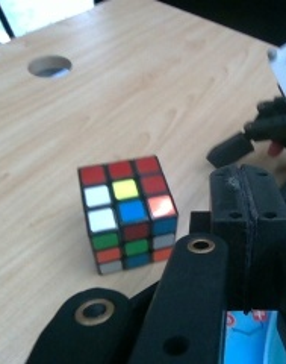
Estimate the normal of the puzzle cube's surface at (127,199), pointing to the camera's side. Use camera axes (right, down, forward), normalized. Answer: (-0.01, -0.64, -0.77)
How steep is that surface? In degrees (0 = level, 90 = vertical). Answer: 1 deg.
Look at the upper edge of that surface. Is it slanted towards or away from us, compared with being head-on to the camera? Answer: Away.
